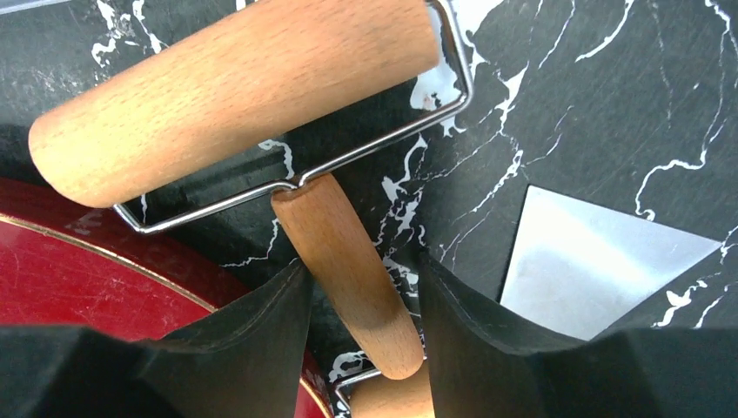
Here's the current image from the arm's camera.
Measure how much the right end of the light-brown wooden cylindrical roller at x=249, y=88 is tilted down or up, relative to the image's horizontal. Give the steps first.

Ends: right x=429, y=17; left x=41, y=173
Result: Up by 22°.

